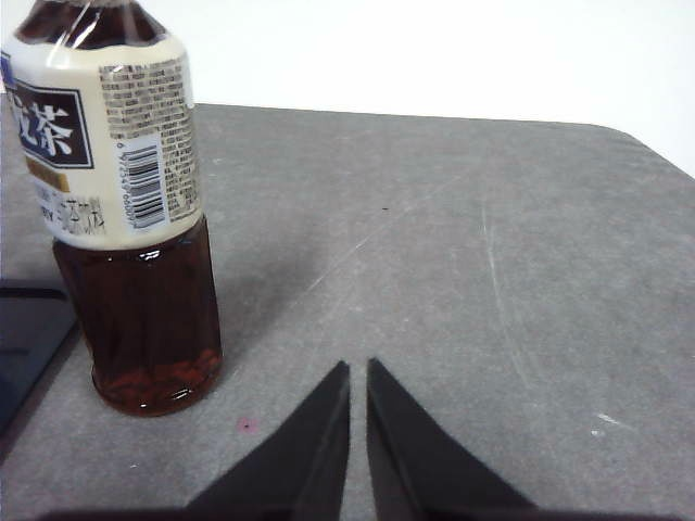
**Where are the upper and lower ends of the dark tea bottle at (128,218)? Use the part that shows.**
(79,0) and (172,410)

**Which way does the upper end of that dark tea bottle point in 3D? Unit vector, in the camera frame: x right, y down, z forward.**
(0.05, -0.83, -0.56)

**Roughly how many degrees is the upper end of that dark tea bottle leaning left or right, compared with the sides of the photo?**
left by 13 degrees

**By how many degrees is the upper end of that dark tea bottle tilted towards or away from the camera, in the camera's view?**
towards the camera by 32 degrees

